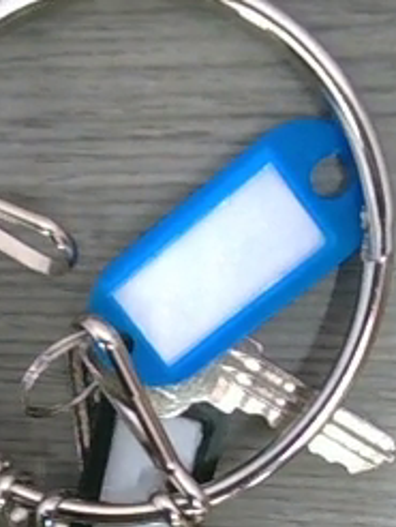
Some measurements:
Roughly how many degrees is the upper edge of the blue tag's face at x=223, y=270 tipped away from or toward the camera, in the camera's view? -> 0°.
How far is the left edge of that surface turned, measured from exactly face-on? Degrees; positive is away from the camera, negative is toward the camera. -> -5
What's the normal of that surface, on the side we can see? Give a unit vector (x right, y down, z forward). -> [0.07, 0.00, -1.00]
